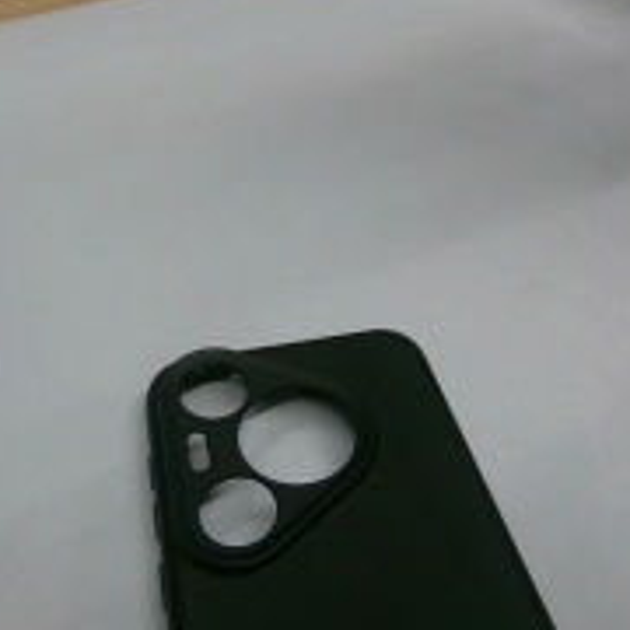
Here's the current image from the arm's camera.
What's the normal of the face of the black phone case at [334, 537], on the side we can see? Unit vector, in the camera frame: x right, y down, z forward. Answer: [0.02, -0.71, -0.70]
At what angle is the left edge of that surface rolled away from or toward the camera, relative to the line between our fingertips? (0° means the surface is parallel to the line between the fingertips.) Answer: 0 degrees
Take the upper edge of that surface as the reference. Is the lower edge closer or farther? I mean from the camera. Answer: Closer
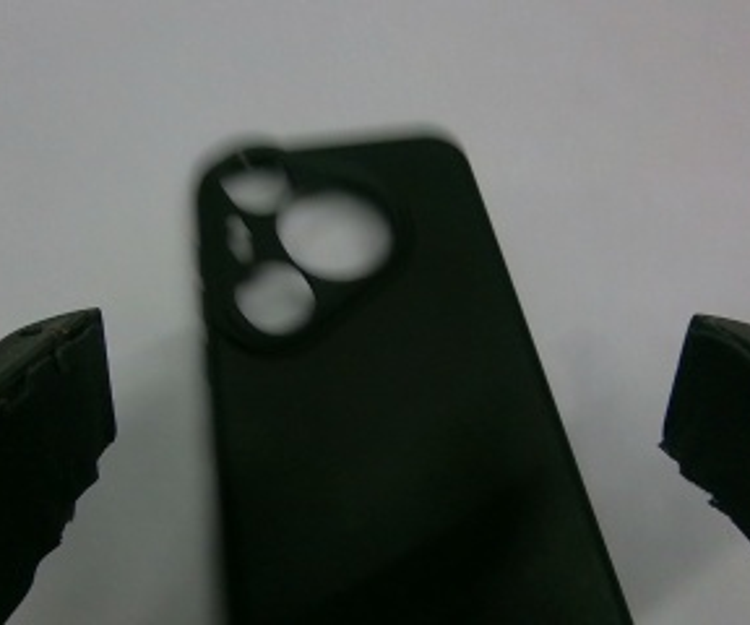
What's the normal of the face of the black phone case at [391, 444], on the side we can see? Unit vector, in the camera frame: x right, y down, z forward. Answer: [0.10, -0.43, -0.90]
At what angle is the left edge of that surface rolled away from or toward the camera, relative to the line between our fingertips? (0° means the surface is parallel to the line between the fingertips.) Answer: 2 degrees toward
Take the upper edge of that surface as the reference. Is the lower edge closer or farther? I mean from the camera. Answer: Closer
